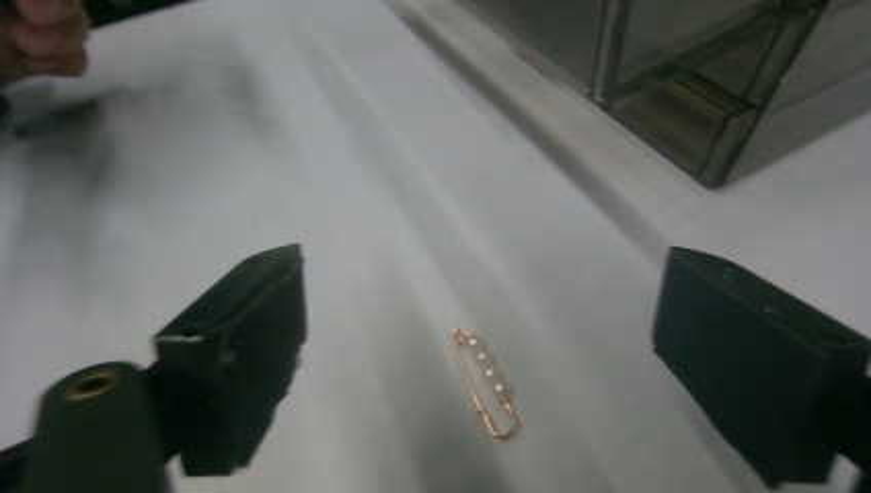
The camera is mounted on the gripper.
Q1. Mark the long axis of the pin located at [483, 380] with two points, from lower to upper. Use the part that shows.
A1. [509, 438] and [460, 327]

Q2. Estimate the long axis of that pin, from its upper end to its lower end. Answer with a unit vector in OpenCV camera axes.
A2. [0.34, 0.73, -0.59]

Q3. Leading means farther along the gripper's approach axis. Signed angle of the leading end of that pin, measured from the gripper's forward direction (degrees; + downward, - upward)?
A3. -33

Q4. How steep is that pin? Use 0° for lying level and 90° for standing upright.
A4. 0°

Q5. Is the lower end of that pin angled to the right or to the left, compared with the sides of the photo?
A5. To the right

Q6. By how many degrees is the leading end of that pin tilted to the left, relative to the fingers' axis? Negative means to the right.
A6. 23

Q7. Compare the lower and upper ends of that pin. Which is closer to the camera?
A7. The lower end

